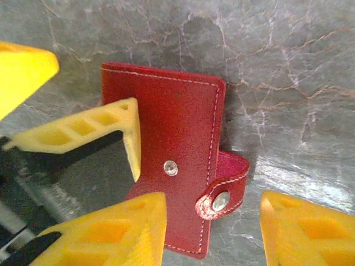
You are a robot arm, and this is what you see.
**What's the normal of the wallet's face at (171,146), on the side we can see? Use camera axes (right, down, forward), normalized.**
x=-0.47, y=0.27, z=-0.84

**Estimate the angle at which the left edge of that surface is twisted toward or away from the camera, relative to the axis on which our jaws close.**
away from the camera by 21 degrees

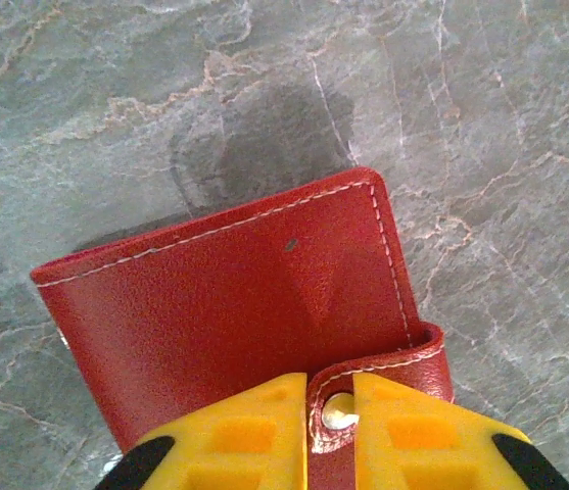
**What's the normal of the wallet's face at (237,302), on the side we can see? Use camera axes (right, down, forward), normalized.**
x=0.01, y=0.21, z=-0.98

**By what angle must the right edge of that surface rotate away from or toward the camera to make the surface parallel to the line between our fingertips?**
turn it toward the camera by 7 degrees

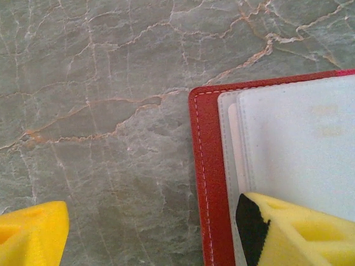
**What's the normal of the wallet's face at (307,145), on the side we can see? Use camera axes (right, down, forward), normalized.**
x=-0.27, y=-0.03, z=-0.96

